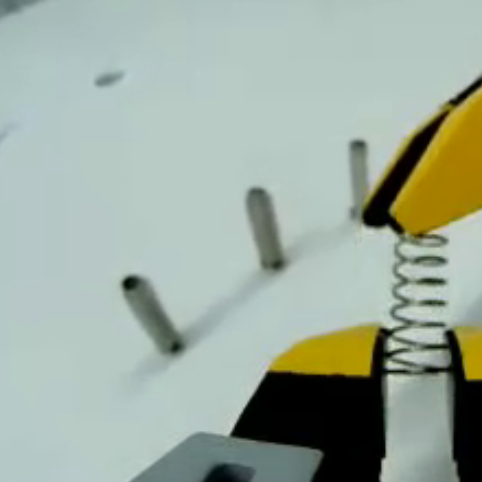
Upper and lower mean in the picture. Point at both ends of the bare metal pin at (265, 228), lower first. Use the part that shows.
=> (275, 269) and (255, 187)
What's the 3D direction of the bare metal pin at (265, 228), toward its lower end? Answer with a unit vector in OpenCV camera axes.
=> x=0.19, y=0.69, z=0.70
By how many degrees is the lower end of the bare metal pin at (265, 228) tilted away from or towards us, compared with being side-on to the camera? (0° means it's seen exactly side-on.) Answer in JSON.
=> {"direction": "away", "degrees": 44}
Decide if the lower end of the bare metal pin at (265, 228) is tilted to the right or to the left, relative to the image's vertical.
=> right
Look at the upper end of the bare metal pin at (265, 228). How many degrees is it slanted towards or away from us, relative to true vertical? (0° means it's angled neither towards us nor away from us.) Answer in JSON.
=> {"direction": "away", "degrees": 1}
